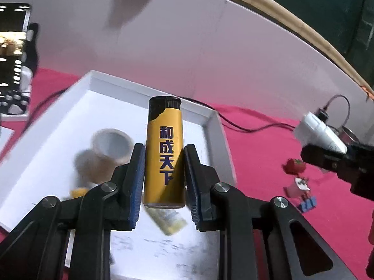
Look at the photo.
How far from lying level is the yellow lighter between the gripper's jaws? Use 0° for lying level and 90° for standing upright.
19 degrees

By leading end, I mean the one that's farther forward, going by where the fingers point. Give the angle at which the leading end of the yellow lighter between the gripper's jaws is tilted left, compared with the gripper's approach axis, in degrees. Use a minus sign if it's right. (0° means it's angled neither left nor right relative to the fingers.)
0

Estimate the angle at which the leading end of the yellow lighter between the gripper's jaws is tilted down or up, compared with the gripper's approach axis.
up by 36 degrees

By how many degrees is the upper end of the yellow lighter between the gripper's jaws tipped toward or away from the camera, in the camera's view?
away by 27 degrees

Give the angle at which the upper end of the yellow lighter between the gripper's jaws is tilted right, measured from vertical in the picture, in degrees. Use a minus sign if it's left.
-1

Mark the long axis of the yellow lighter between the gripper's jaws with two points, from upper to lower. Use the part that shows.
(164, 96) and (165, 208)

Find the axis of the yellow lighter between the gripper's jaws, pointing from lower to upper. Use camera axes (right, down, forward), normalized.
(-0.07, -0.88, 0.47)

